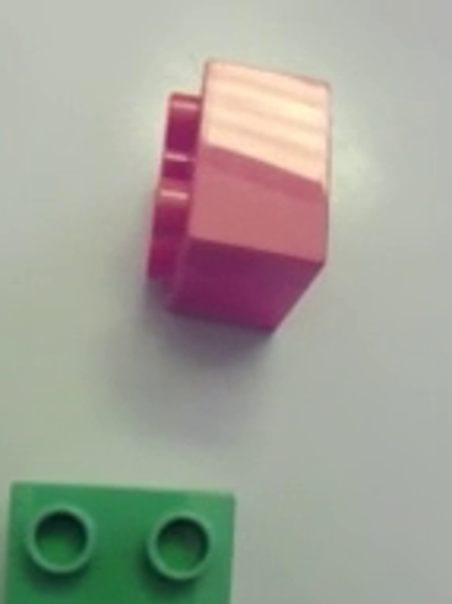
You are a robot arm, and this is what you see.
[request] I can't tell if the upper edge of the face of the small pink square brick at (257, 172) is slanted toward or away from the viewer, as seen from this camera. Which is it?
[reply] Away
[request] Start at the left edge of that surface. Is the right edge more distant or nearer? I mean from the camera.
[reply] More distant
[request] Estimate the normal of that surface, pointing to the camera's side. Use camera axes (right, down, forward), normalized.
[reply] [0.15, -0.33, -0.93]
